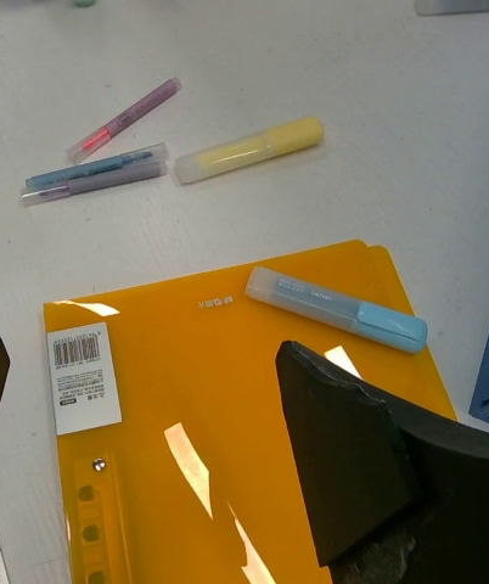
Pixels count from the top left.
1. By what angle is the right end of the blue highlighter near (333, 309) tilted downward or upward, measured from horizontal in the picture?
Downward by 20 deg.
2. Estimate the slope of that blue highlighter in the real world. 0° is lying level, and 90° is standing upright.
1 deg.
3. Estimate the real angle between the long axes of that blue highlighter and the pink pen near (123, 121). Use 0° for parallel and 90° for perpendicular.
65 deg.
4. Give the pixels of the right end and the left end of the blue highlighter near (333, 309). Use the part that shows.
(426, 342) and (249, 279)
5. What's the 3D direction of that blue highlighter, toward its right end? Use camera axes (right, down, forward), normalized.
[0.93, 0.35, -0.13]
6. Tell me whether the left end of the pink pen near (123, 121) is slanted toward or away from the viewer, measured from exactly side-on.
Toward the viewer.
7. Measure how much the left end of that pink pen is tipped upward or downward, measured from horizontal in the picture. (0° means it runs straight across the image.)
Downward by 35 deg.
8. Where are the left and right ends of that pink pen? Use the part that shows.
(68, 159) and (179, 81)
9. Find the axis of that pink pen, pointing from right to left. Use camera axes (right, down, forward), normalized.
[-0.72, 0.62, -0.31]
